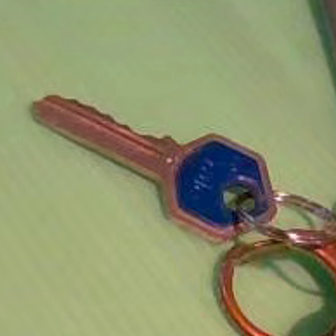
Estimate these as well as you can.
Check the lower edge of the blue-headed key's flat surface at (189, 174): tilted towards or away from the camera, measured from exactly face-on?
Towards the camera
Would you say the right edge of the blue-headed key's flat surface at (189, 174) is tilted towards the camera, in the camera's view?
No
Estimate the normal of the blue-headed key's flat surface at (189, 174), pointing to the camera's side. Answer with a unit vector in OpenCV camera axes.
x=0.28, y=-0.60, z=-0.75
